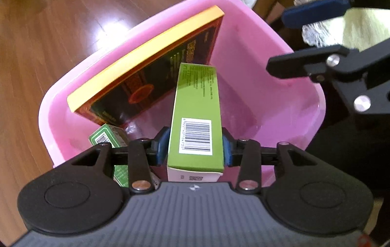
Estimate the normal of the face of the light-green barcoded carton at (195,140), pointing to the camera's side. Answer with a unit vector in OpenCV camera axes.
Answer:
[0.02, -0.50, -0.87]
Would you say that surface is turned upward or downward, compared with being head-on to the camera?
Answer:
upward
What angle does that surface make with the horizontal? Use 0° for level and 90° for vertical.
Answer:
22°
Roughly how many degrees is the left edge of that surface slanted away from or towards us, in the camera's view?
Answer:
towards us by 2°
